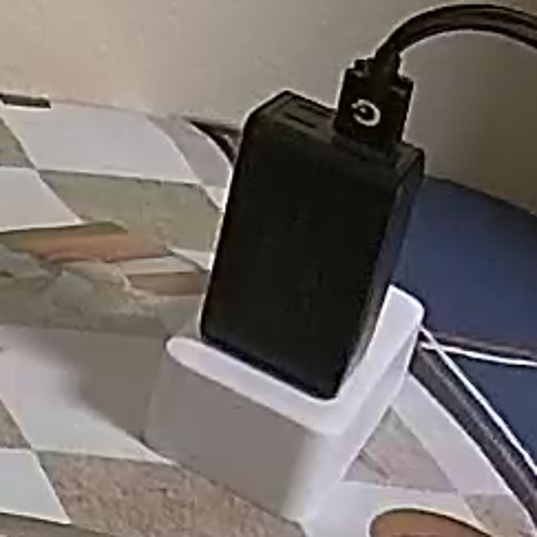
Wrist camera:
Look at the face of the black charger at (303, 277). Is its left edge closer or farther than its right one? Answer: Farther
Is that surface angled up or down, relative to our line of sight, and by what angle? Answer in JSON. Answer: {"direction": "down", "degrees": 21}
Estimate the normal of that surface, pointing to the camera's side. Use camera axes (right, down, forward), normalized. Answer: (-0.23, 0.34, -0.91)
